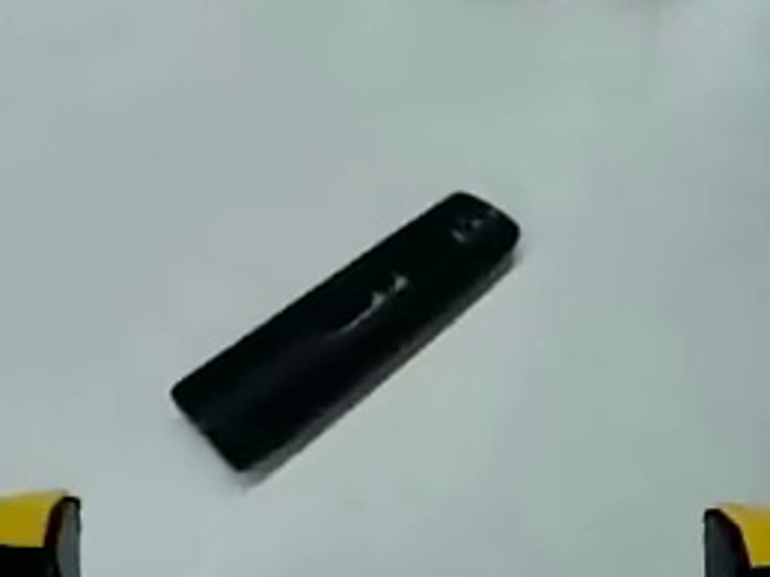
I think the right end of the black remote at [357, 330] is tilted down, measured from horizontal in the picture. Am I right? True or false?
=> false
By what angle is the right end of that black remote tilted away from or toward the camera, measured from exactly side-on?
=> away from the camera by 28°
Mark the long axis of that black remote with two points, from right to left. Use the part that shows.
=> [507, 213] and [204, 442]
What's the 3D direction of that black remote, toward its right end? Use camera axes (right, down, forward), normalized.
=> (0.69, -0.52, 0.50)
